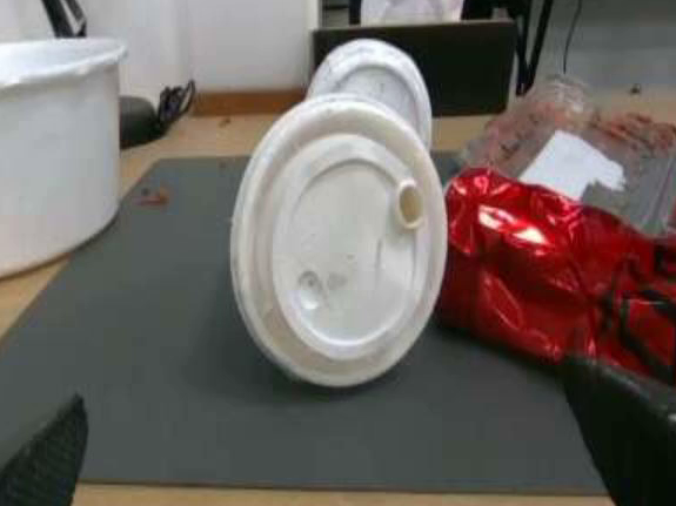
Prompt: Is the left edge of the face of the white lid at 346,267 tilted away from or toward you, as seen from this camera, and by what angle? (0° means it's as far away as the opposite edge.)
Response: 16 degrees toward

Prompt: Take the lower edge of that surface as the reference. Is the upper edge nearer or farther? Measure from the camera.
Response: Nearer

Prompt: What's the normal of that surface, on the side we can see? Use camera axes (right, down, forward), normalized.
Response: x=0.27, y=0.13, z=-0.96

